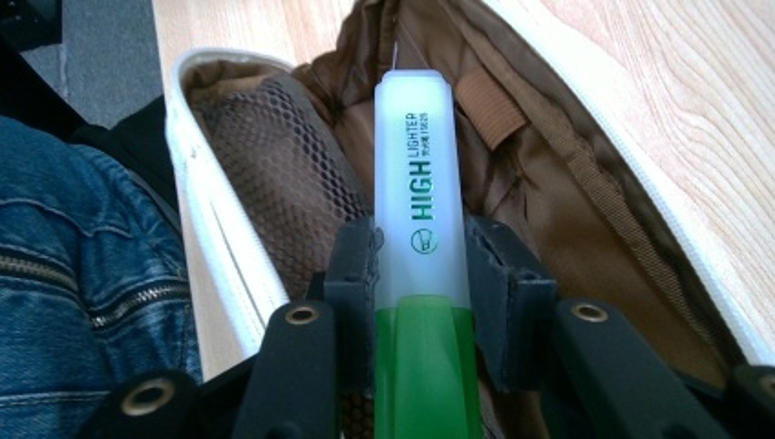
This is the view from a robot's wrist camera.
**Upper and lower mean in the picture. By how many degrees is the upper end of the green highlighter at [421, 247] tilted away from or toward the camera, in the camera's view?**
32° away from the camera

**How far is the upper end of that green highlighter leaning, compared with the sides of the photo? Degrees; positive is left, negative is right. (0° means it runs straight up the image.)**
2

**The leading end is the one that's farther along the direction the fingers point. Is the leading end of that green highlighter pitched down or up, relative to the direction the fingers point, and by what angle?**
42° up

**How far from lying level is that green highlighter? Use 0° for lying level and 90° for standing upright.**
15°

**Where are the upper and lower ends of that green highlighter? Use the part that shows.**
[415, 69] and [426, 438]

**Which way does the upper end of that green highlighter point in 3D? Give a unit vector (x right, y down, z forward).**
[0.02, -0.87, 0.50]

